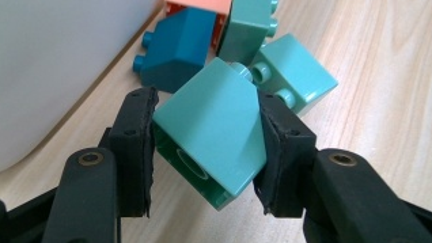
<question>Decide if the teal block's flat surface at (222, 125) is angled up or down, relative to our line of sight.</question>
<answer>Up</answer>
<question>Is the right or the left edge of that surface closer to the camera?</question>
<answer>Left</answer>
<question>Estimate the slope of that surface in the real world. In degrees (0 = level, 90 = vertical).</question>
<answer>3°</answer>
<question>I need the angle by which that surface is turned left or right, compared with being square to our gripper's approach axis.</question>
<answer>Right by 1°</answer>
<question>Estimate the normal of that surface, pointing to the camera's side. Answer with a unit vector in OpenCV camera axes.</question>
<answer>(0.14, -0.40, -0.91)</answer>
